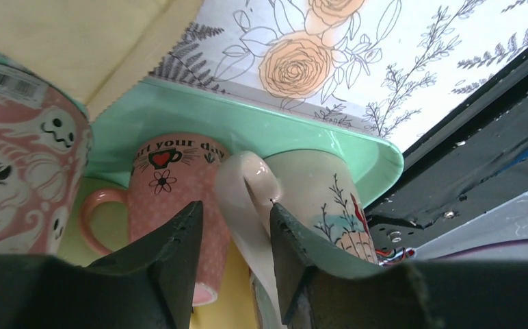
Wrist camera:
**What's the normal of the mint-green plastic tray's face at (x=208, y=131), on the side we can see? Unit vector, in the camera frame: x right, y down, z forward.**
[0.12, 0.77, -0.63]

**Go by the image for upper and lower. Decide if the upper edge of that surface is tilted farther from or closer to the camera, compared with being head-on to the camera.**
closer to the camera

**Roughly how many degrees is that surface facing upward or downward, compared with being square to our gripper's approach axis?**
downward by 1°

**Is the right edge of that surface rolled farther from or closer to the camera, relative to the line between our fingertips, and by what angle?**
farther from the camera by 4°

